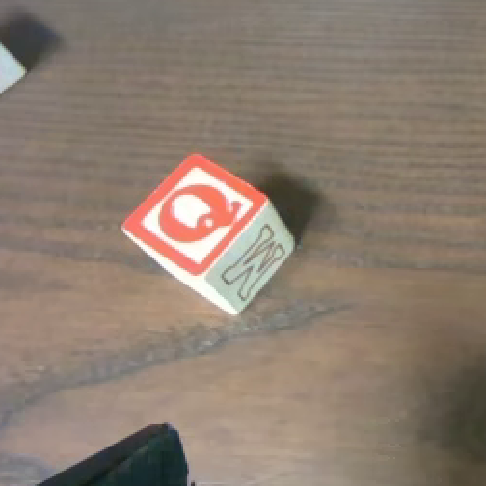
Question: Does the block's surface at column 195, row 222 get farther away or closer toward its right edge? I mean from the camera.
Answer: closer

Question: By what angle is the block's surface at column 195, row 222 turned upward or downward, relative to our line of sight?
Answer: 28° up

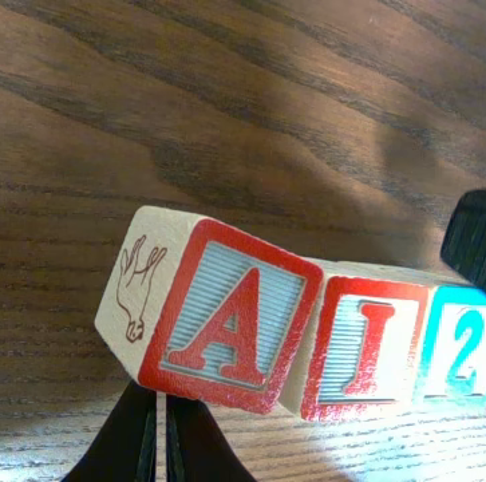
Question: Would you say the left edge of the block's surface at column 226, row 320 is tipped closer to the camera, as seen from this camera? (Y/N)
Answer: Y

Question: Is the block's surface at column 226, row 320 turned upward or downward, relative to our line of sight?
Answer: down

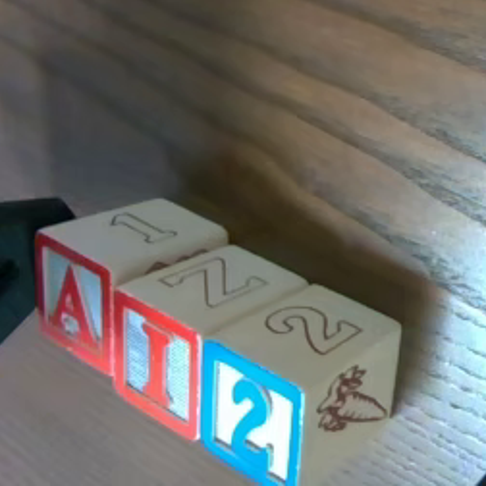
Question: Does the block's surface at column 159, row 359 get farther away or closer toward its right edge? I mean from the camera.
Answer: closer

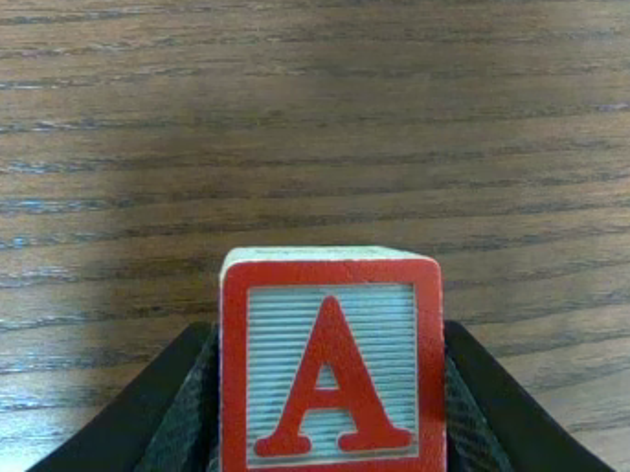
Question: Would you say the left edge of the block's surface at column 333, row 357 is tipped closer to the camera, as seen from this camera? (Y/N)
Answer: Y

